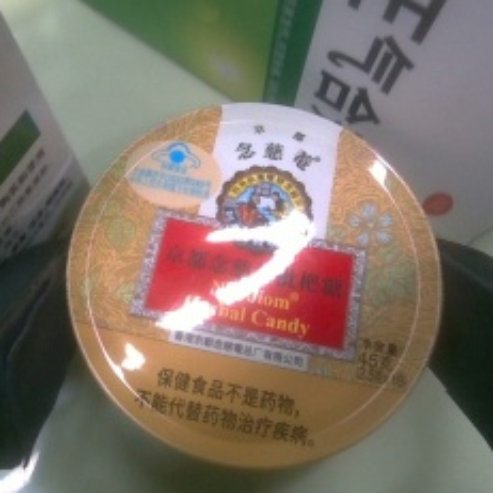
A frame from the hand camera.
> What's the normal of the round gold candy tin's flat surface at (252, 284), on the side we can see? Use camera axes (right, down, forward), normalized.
(0.08, -0.21, -0.97)
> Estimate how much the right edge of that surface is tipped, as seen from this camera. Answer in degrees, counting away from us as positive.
5
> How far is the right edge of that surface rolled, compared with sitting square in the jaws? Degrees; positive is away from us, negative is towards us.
-1
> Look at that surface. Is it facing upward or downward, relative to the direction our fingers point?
up
